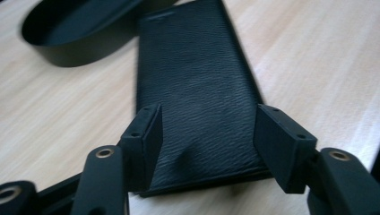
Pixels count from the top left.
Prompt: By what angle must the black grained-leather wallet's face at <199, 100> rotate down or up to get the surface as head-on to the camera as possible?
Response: turn it down by 33 degrees

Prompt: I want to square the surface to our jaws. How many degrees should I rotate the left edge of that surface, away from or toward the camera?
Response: turn it toward the camera by 12 degrees

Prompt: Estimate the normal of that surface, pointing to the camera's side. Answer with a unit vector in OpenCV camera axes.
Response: x=-0.20, y=-0.51, z=-0.83

